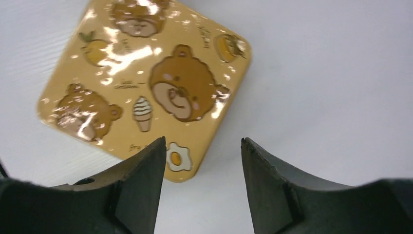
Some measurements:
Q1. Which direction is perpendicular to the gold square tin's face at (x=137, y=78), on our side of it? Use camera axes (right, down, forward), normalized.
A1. x=0.15, y=0.05, z=-0.99

